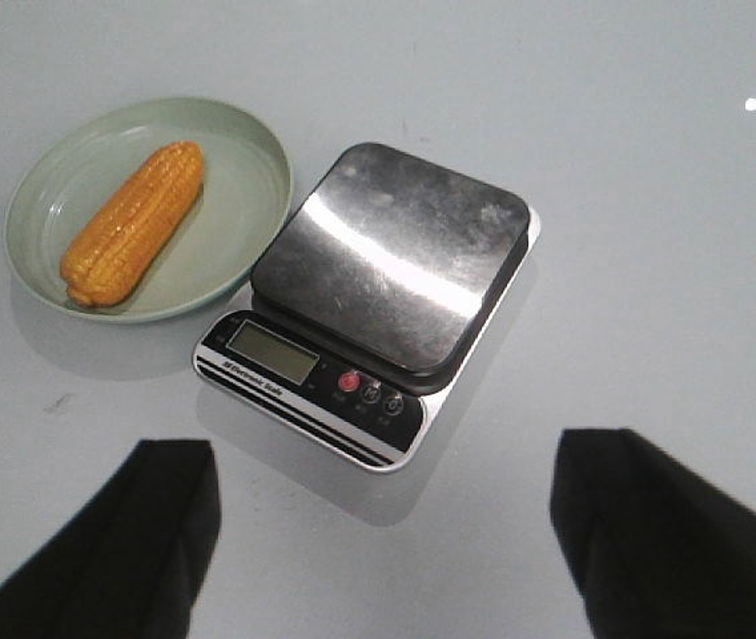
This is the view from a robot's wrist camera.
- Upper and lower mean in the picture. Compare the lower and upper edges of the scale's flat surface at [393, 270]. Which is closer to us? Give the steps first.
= Normal (right, down, forward): (-0.06, -0.51, -0.86)
Result: Lower.
